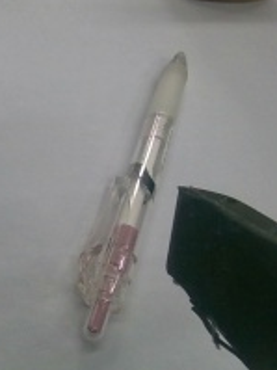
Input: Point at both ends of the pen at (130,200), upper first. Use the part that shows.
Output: (184,53) and (80,335)
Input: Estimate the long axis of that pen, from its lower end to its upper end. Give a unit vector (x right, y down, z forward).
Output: [0.23, -0.68, 0.69]
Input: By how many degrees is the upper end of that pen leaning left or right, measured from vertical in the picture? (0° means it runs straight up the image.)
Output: Right by 20 deg
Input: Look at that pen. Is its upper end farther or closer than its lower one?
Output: Farther
